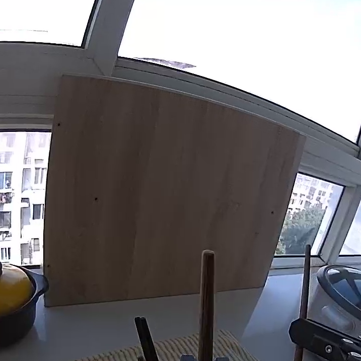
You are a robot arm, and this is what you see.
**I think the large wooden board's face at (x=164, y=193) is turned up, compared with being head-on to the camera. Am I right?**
nope

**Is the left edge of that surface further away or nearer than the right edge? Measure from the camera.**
nearer

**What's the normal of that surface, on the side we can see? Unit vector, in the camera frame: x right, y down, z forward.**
x=0.45, y=0.19, z=-0.87

